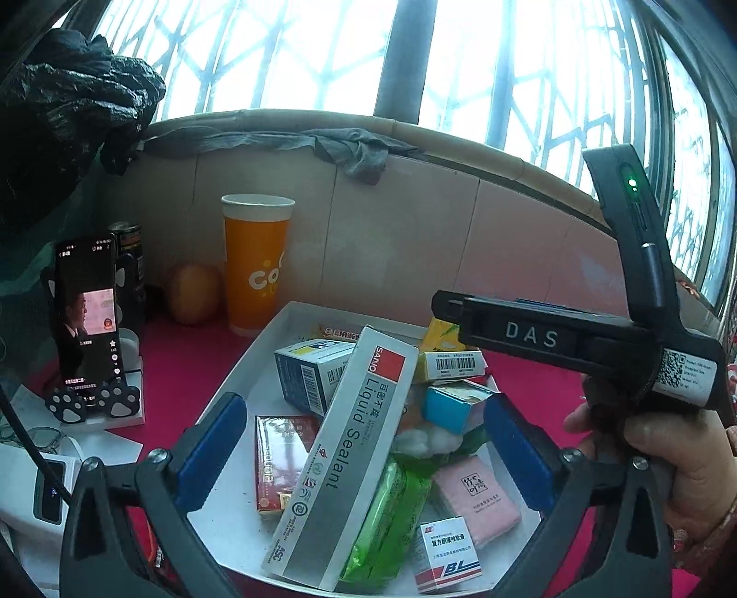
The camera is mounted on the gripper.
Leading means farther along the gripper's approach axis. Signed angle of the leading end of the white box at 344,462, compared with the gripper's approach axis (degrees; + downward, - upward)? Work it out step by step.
Ends: upper 392,336; lower 292,582
Axis, lower to upper (right, down, forward): (0.33, -0.72, 0.61)
Fingers: (-0.02, -0.22, 0.98)
Result: -37
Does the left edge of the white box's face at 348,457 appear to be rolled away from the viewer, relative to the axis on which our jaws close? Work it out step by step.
Normal (right, down, forward): (0.24, -0.56, -0.79)
Line between the fingertips: (1.00, 0.01, 0.03)
Result: no
